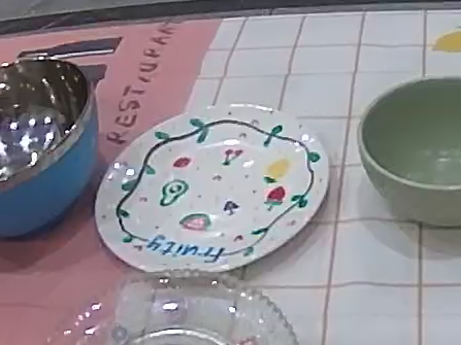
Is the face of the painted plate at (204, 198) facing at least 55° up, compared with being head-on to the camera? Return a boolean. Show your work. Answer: Normal (right, down, forward): x=-0.20, y=-0.73, z=-0.65
Result: false
